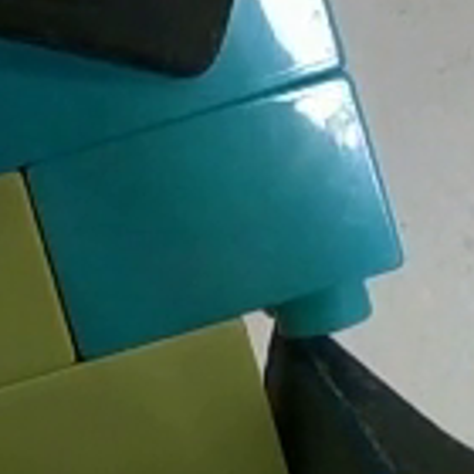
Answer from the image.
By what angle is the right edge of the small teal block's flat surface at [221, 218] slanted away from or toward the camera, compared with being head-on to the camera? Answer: 5 degrees away
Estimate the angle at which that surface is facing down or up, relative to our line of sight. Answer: 4 degrees down
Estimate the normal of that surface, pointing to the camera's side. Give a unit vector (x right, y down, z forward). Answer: (0.10, 0.09, -0.99)
